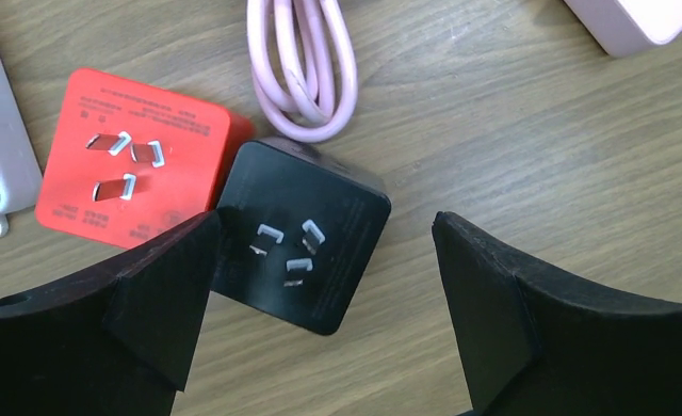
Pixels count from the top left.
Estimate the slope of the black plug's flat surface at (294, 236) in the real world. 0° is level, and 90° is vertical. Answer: 1 degree
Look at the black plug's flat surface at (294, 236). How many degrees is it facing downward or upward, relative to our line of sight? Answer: Down by 13 degrees
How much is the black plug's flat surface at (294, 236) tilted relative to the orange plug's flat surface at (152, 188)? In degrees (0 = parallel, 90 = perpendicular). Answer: 2 degrees
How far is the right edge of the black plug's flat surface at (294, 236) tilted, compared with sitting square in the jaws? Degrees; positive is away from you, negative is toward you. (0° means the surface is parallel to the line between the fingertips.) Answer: 0
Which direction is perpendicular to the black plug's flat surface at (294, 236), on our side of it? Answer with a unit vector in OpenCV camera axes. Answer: x=0.00, y=0.17, z=-0.99
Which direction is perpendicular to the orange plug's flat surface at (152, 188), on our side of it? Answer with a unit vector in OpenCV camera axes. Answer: x=0.01, y=0.13, z=-0.99
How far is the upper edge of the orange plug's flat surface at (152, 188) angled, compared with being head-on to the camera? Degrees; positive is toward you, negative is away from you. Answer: 5
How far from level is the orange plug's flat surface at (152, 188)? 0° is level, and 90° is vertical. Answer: 3 degrees
